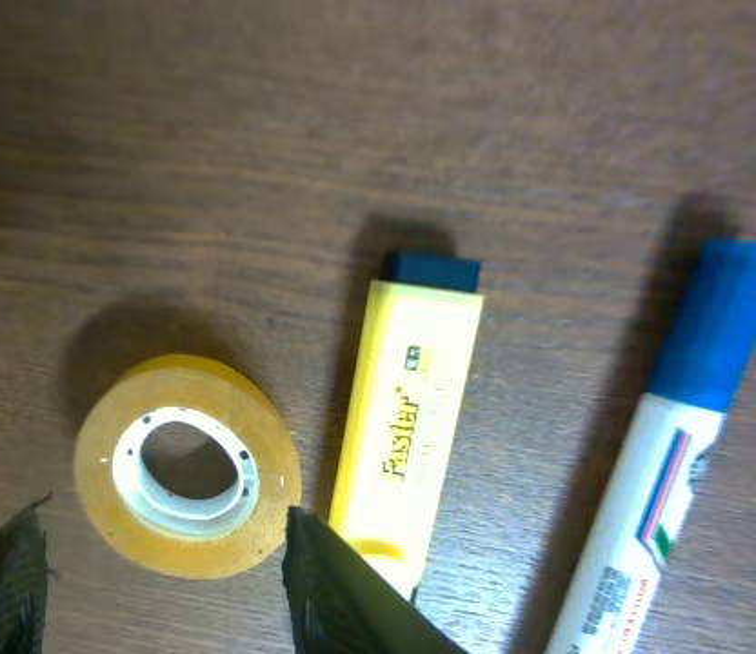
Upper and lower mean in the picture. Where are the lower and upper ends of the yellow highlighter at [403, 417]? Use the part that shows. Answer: [371, 586] and [434, 255]
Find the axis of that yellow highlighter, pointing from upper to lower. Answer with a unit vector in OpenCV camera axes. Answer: (-0.17, 0.98, 0.10)
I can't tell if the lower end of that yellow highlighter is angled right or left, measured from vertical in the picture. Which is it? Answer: Left
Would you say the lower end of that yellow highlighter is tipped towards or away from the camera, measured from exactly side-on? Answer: Away from the camera
